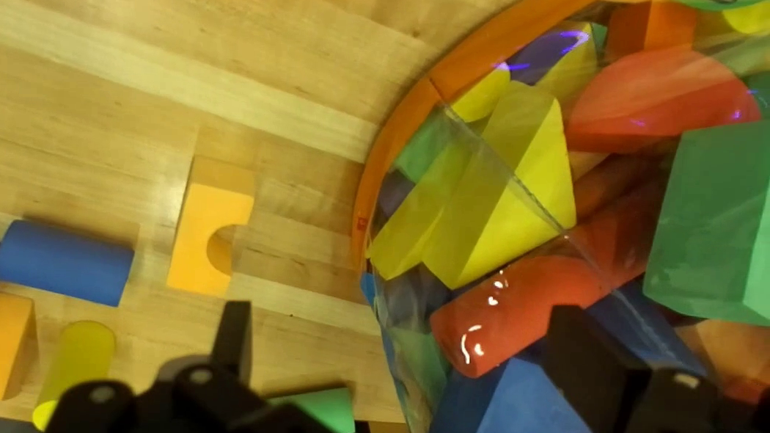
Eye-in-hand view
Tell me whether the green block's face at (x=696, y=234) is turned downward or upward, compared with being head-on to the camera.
up
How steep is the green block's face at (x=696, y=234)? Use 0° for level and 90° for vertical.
84°
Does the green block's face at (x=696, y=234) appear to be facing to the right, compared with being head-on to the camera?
no
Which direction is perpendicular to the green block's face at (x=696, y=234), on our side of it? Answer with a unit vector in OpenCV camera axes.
(-0.78, -0.35, -0.53)
